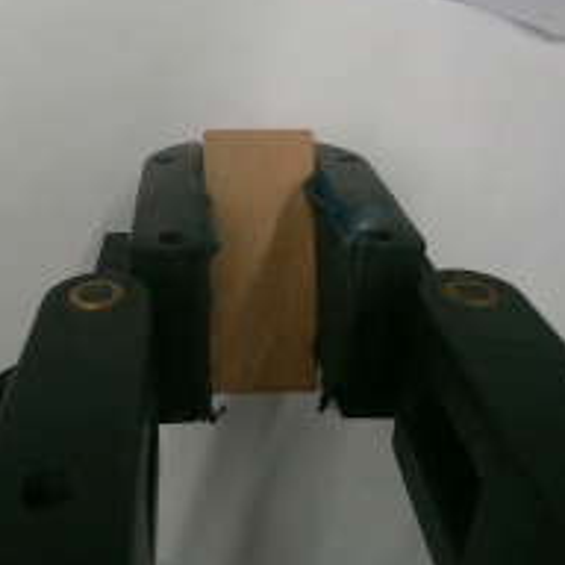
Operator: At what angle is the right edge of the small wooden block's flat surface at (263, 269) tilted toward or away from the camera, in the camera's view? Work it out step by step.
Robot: Normal (right, down, forward): x=0.06, y=0.05, z=-1.00
Result: 2° away
